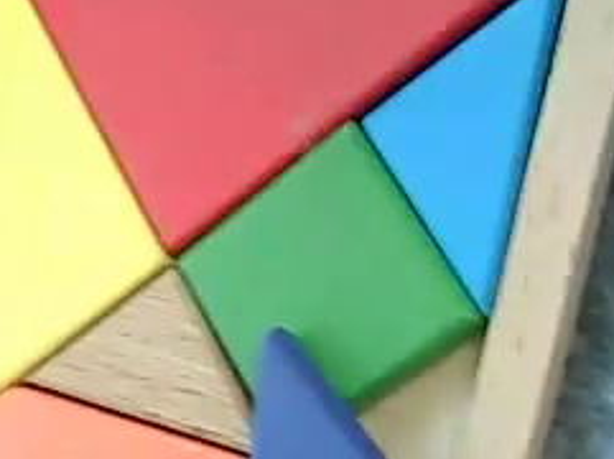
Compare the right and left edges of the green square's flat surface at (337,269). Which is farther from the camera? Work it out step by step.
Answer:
Normal (right, down, forward): (-0.39, -0.17, -0.90)
Result: The left edge
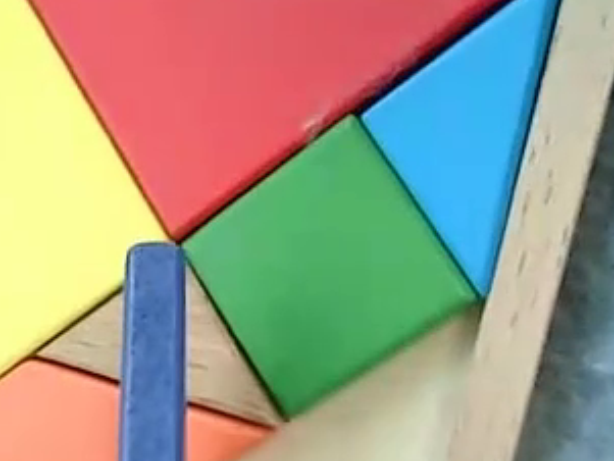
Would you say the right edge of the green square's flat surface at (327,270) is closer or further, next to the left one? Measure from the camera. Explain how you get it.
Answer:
Normal (right, down, forward): (-0.28, -0.11, -0.96)
Result: Closer
